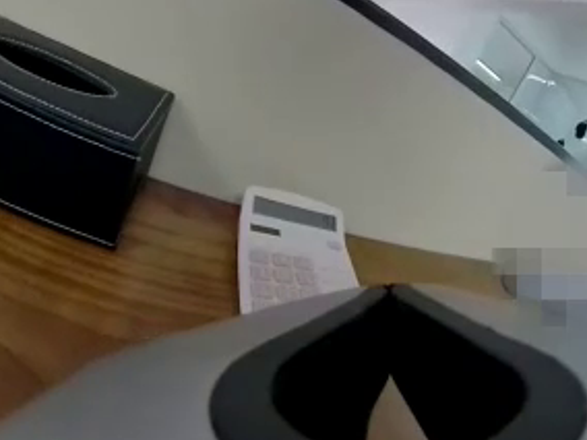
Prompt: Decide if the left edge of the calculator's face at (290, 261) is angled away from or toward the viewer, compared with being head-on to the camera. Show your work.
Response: Normal (right, down, forward): [0.42, -0.64, -0.64]
Result: toward

